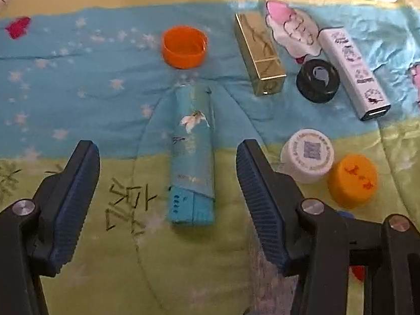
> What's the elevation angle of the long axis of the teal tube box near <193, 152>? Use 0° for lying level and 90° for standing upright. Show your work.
Ends: upper <193, 78>; lower <191, 225>
Axis, lower to upper (right, down, forward): (-0.02, -0.90, 0.44)
Up: (0.14, -0.38, -0.91)
Result: 4 deg
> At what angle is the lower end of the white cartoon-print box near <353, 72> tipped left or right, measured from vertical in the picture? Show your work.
Ends: lower <378, 118>; upper <326, 27>
Result: 30 deg right
